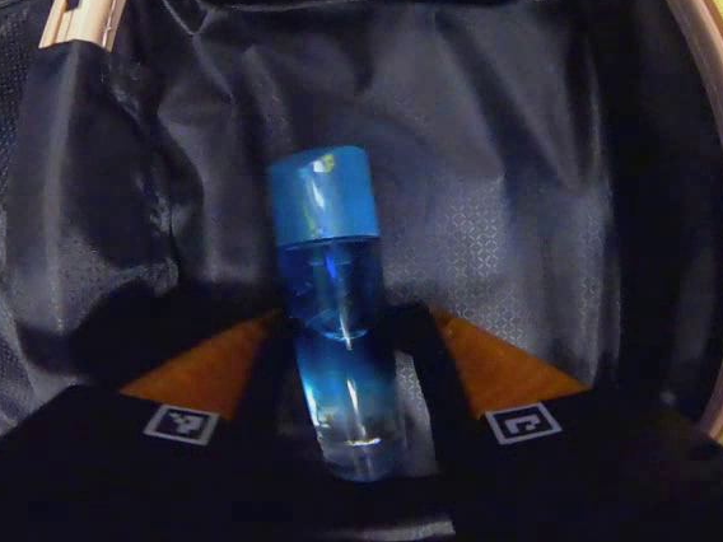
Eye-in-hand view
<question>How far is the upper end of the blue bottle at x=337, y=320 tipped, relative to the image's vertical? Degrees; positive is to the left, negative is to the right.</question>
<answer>10</answer>
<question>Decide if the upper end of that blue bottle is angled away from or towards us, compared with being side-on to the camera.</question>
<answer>towards</answer>
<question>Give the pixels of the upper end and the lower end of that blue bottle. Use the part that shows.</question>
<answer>x=311, y=149 and x=371, y=481</answer>
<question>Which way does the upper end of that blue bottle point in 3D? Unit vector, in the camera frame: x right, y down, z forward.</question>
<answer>(-0.13, -0.98, -0.14)</answer>
